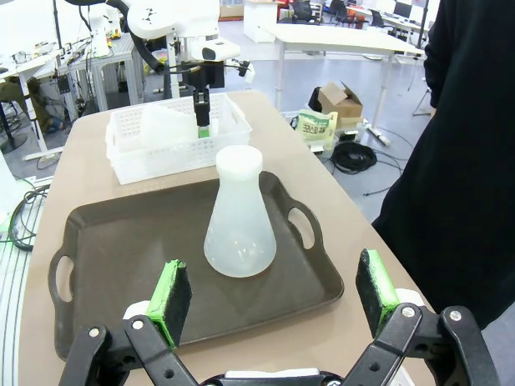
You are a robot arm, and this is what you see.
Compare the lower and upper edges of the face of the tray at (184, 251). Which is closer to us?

lower

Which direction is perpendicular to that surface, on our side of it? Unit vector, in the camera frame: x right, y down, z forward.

[0.02, -0.75, -0.66]

